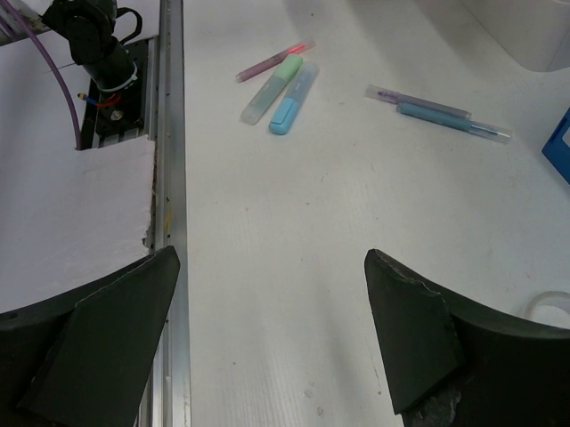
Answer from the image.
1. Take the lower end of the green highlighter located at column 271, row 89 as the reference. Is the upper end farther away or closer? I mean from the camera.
Farther away
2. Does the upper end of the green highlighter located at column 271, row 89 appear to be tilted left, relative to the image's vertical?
No
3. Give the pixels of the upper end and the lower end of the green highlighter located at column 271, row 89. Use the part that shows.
column 298, row 54 and column 245, row 122
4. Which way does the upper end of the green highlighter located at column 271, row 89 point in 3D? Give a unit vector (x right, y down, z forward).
x=0.54, y=-0.80, z=0.25
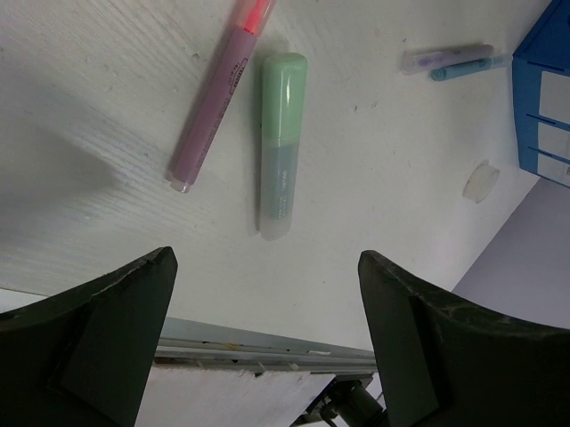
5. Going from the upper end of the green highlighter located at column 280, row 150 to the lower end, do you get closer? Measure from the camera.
No
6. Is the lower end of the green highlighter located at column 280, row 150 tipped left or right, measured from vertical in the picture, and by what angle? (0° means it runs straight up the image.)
5° left
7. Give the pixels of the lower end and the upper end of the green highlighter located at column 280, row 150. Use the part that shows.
column 272, row 240 and column 288, row 53
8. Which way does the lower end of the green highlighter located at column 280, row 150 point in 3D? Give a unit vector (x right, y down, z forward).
x=-0.08, y=0.78, z=0.62
